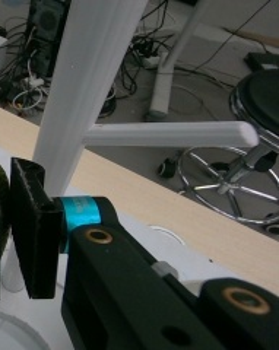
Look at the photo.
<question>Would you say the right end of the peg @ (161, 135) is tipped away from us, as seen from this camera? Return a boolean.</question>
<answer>False</answer>
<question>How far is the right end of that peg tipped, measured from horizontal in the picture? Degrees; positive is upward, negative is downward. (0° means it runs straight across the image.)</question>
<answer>1</answer>
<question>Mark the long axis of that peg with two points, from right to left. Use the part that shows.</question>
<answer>(259, 133) and (84, 137)</answer>
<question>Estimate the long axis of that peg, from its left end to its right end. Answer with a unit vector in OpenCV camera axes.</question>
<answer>(0.92, 0.07, -0.39)</answer>
